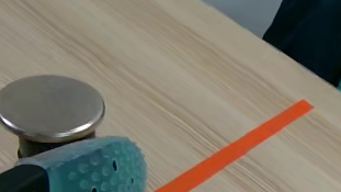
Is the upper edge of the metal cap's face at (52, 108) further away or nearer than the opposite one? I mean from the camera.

further away

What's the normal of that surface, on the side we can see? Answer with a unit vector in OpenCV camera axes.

x=0.11, y=-0.74, z=-0.66

